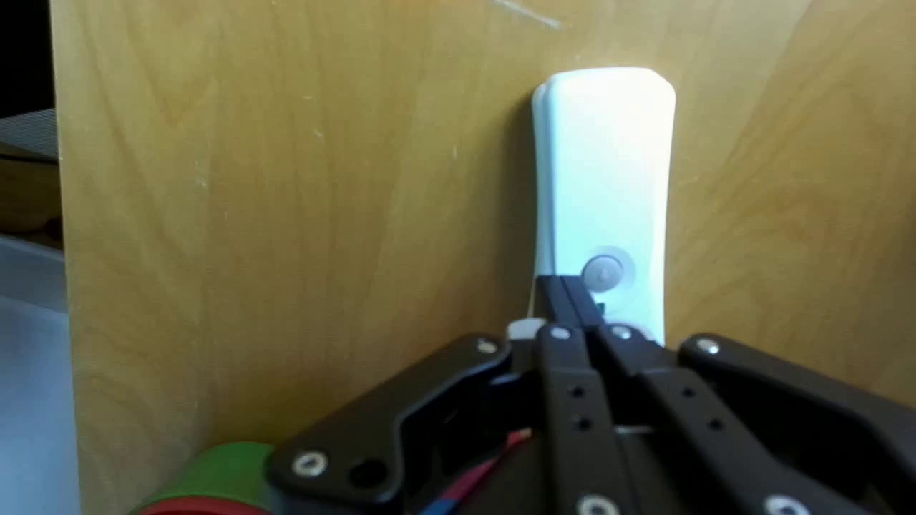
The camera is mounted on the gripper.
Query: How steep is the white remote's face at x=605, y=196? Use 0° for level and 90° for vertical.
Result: 11°
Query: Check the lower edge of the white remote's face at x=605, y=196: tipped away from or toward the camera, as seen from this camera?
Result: Away
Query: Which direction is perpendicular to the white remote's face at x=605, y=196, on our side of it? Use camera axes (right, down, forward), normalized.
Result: [0.01, 0.27, -0.96]
